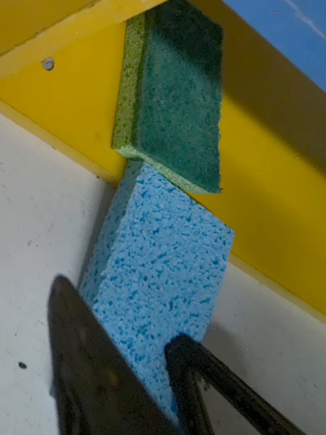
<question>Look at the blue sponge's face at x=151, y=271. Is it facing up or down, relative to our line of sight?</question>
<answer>Down.</answer>
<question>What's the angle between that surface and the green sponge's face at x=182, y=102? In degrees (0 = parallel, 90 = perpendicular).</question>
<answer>8 degrees.</answer>
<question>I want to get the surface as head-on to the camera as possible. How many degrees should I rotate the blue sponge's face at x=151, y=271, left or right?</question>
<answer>Turn it 44 degrees left.</answer>
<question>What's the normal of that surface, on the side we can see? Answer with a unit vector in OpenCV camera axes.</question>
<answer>x=0.71, y=0.08, z=-0.70</answer>
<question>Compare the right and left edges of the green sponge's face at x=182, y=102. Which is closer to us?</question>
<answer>Left.</answer>
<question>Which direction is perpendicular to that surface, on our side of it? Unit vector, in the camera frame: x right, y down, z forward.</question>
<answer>x=0.78, y=-0.02, z=-0.63</answer>
